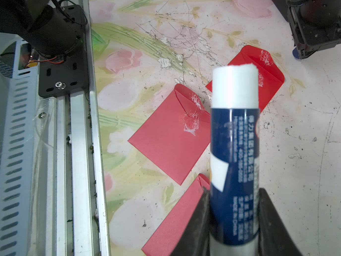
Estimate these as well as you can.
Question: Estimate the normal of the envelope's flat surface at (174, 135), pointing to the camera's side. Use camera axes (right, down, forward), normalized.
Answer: [-0.26, -0.27, -0.93]

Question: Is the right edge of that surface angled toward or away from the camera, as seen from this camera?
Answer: Toward

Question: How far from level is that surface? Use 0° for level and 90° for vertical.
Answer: 1°

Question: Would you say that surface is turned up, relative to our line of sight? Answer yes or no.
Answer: Yes

